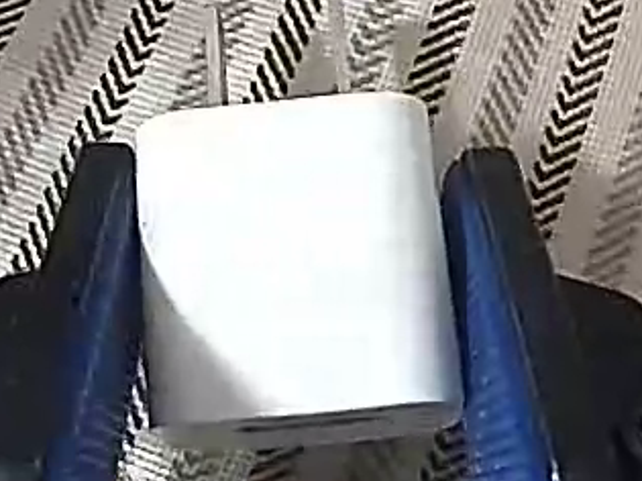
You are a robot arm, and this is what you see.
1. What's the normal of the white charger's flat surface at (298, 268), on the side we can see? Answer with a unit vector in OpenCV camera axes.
[-0.06, -0.21, -0.98]
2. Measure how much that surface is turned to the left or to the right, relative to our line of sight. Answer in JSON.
{"direction": "left", "degrees": 4}
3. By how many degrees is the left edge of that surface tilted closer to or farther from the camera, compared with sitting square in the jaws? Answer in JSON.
{"direction": "farther", "degrees": 5}
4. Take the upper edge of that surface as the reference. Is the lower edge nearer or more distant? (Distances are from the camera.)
Nearer.
